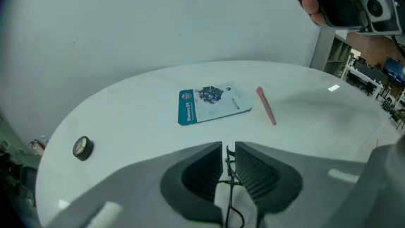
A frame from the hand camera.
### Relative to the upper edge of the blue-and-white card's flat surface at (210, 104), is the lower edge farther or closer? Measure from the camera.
closer

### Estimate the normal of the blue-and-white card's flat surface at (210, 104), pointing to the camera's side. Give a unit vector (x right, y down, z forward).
[-0.13, -0.67, -0.73]

